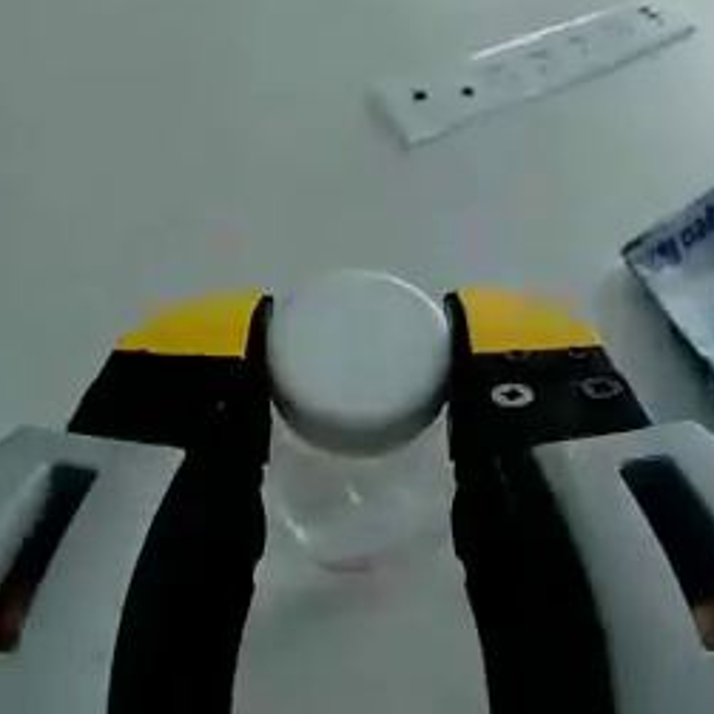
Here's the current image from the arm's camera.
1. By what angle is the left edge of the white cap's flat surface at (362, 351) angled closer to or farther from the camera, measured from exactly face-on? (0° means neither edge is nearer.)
3° farther
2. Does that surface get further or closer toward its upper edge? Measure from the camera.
Further
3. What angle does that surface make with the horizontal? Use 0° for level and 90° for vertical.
9°
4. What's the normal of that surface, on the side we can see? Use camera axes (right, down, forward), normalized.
x=-0.05, y=-0.53, z=-0.84
